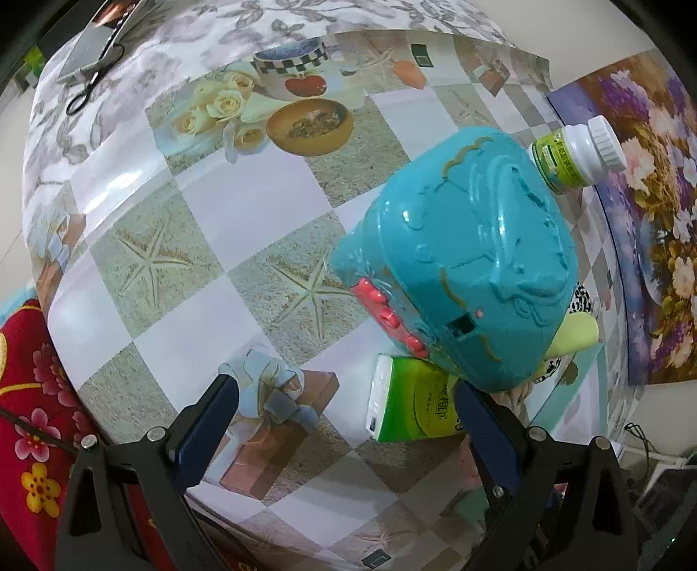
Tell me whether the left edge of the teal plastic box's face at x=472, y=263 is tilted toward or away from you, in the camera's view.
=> Toward.
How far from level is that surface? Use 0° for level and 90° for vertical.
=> 6 degrees.
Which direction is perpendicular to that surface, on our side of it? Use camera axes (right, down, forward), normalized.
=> (0.20, -0.01, -0.98)
